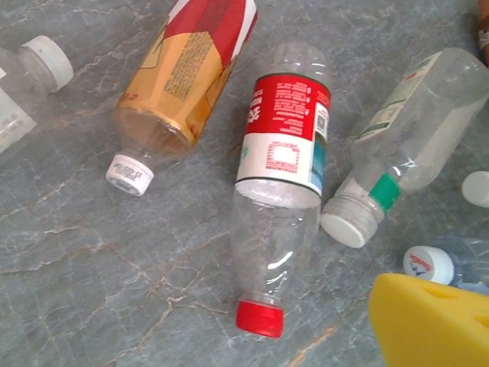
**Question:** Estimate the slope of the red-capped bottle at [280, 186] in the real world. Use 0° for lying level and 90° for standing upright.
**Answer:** 5°.

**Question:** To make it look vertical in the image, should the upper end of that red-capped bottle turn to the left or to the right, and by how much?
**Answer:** Turn it 8° left.

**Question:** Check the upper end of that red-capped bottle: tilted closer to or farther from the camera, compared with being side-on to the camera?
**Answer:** Farther.

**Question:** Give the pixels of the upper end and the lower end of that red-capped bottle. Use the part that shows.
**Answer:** [299, 44] and [260, 335]

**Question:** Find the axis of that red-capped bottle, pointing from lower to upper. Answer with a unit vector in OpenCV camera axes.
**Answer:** (0.16, -0.96, 0.22)

